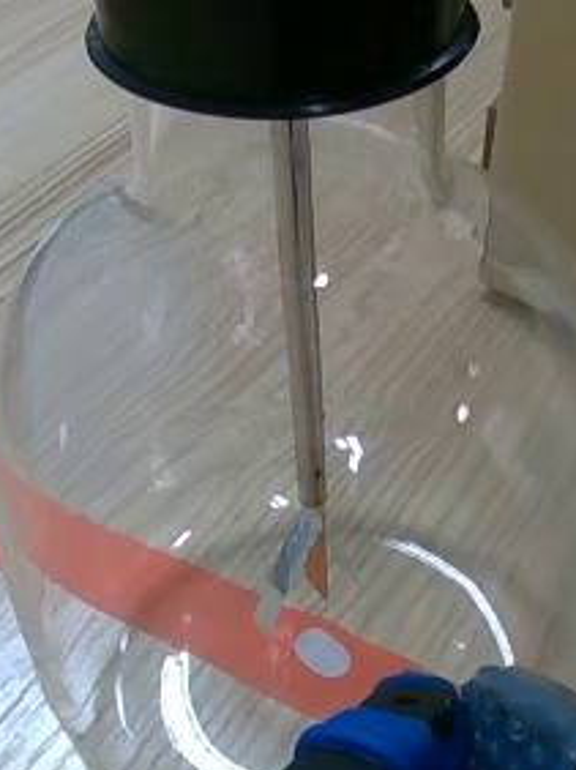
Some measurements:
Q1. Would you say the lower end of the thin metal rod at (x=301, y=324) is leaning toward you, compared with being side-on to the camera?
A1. No

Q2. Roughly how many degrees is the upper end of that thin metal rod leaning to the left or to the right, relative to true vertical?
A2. To the left by 1 degree

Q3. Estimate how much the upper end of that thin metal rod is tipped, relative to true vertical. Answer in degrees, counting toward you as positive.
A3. -18

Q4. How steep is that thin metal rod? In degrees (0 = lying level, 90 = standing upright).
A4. 72 degrees

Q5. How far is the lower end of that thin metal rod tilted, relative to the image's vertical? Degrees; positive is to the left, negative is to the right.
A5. -4

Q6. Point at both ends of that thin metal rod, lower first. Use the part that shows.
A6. (x=313, y=509) and (x=288, y=121)

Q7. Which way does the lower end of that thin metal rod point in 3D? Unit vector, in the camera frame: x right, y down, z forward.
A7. x=0.06, y=0.94, z=0.33

